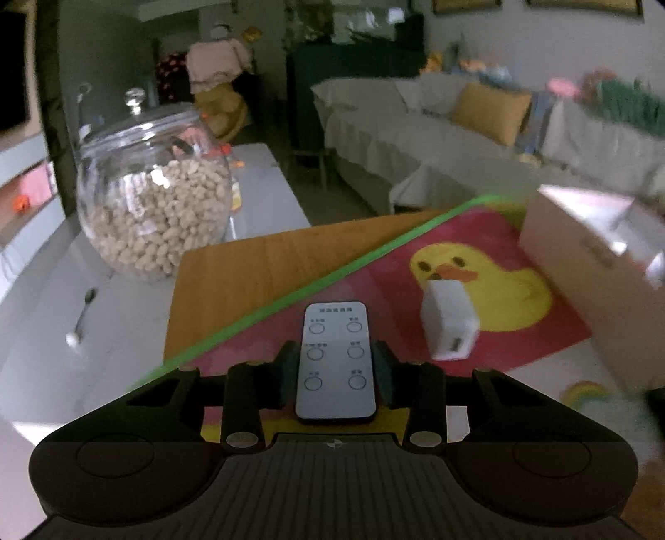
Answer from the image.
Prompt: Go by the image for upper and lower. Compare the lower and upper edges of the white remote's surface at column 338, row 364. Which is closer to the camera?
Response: the lower edge

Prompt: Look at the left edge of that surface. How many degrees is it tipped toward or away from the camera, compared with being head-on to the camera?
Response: away from the camera by 3 degrees

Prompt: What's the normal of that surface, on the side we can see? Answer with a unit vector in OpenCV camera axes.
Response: x=-0.06, y=-0.78, z=-0.62

